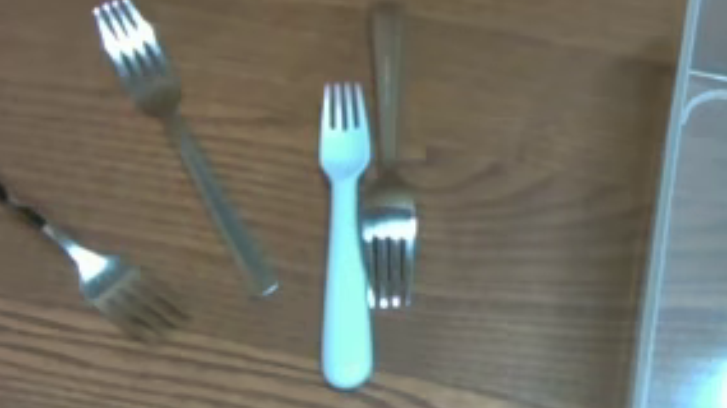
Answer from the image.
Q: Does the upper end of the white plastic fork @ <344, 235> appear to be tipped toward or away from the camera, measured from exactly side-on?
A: Away.
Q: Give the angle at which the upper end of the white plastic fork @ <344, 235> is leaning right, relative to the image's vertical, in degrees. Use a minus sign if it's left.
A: -1
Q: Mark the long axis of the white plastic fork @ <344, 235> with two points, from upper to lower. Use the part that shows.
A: <342, 85> and <347, 389>
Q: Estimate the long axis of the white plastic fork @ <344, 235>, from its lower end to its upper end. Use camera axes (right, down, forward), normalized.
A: [-0.03, -0.87, 0.49]
